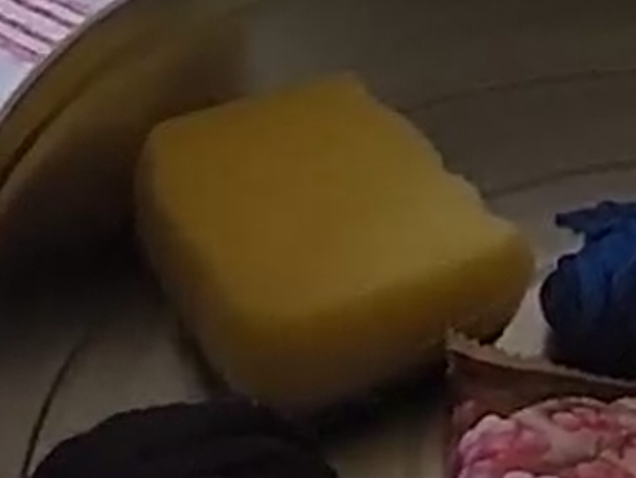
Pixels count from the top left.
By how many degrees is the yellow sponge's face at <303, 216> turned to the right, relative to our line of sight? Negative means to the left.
-2
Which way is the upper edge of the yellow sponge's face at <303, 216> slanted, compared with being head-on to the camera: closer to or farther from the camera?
Farther
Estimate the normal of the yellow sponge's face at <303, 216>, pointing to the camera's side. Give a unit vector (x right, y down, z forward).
x=-0.02, y=-0.72, z=-0.69
